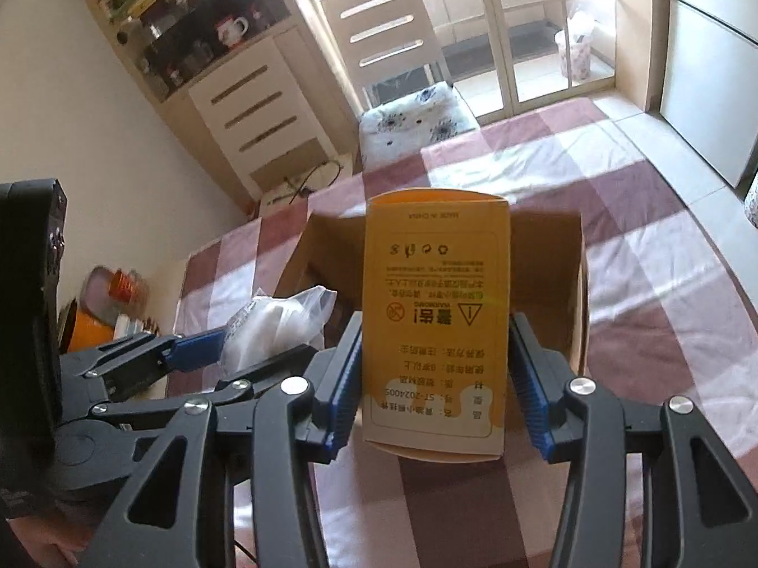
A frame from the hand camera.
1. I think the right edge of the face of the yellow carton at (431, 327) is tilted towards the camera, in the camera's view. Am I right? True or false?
true
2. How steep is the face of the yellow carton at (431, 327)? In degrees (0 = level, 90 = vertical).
25 degrees
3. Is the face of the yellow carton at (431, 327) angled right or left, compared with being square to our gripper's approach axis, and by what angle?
left by 13 degrees
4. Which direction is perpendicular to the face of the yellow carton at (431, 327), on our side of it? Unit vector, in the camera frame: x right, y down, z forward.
(-0.36, -0.02, -0.93)
